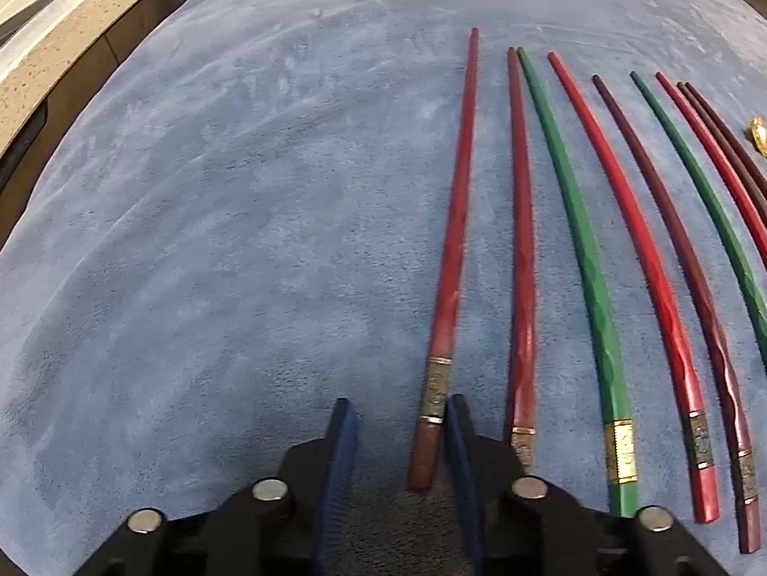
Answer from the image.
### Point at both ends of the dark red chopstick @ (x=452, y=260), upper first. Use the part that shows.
(x=475, y=28) and (x=418, y=491)

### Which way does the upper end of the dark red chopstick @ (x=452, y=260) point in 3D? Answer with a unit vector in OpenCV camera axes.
(0.18, -0.88, 0.43)

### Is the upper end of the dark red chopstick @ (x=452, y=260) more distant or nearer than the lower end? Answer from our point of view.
more distant

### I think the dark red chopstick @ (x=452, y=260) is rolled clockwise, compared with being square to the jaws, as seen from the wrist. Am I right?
yes

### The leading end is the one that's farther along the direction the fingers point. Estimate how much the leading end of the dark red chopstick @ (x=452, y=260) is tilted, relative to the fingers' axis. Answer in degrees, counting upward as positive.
50

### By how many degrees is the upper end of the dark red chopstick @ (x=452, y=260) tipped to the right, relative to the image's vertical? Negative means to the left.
7

